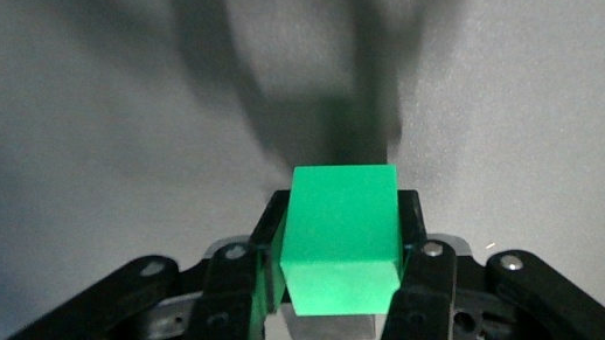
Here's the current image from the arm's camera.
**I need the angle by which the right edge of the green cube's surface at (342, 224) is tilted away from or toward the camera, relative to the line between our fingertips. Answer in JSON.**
{"direction": "none", "degrees": 0}

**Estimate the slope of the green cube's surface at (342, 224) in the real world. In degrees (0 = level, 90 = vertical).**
86 degrees

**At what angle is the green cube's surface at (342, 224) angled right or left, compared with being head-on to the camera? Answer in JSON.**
{"direction": "left", "degrees": 5}

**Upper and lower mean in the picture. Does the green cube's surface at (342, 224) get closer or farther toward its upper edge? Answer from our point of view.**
farther

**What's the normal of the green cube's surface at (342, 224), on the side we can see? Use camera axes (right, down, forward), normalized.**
[-0.13, -0.61, -0.79]

